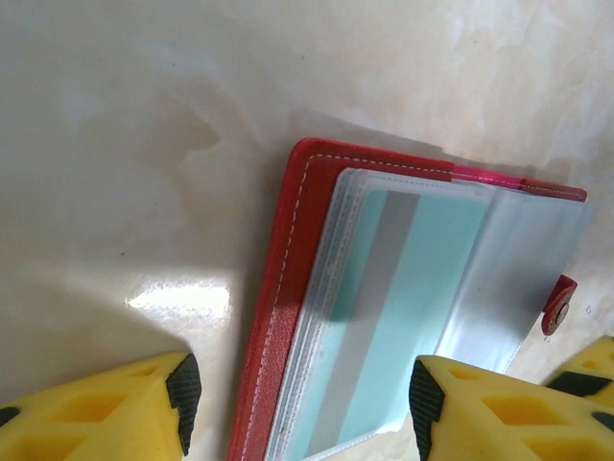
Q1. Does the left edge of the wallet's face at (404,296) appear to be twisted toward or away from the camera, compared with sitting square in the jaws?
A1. Toward the camera

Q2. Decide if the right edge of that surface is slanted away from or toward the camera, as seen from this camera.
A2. Away from the camera

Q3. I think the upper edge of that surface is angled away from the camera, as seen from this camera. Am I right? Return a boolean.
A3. False

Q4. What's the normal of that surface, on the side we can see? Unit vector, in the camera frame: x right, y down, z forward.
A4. [0.55, 0.35, -0.76]

